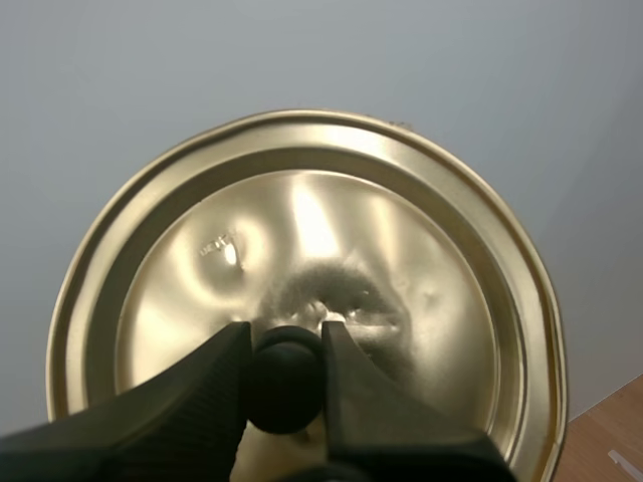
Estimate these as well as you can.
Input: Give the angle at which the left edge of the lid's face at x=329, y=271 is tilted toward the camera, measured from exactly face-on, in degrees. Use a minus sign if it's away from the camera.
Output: -5
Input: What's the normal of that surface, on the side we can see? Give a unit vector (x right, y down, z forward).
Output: [-0.10, -0.06, -0.99]
